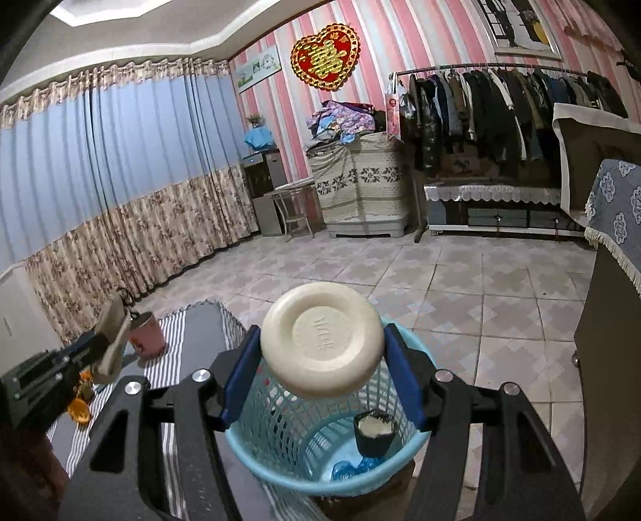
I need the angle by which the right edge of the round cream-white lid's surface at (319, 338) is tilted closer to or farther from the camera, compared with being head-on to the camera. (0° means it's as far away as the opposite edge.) 3° closer.
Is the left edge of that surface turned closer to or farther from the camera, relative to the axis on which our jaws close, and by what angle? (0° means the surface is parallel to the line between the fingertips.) 3° farther.
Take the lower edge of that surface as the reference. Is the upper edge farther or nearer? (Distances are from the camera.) Farther.
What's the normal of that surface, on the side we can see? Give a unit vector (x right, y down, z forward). [-0.05, -0.64, -0.77]
